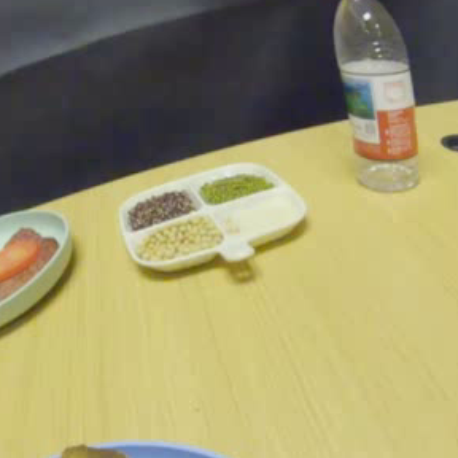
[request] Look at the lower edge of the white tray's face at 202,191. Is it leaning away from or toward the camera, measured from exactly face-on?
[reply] toward
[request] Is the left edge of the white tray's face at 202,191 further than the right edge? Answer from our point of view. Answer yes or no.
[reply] yes
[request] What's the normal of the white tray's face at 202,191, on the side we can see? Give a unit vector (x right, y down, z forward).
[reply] x=-0.18, y=-0.83, z=-0.53
